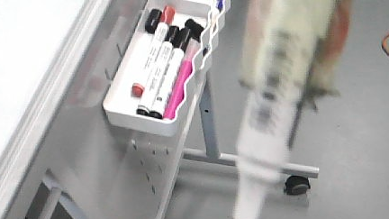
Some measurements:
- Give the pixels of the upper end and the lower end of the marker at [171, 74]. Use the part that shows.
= [186, 27] and [156, 118]
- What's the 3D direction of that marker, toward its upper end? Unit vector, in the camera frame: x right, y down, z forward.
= x=0.23, y=-0.75, z=0.62
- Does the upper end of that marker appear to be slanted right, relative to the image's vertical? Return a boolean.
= True
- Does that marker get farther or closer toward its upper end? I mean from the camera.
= Farther
